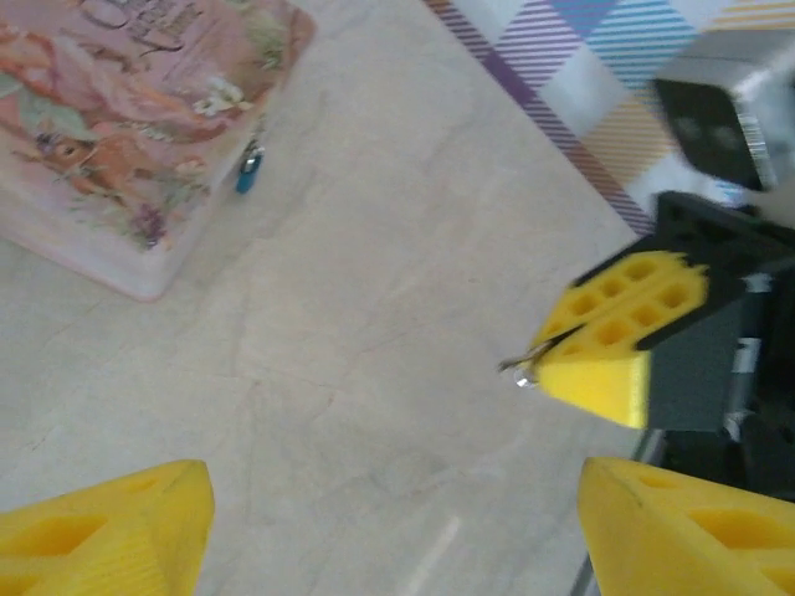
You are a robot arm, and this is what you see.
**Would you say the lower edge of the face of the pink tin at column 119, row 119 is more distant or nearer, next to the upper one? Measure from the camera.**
nearer

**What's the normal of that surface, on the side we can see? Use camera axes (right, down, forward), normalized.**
(0.44, -0.40, -0.80)

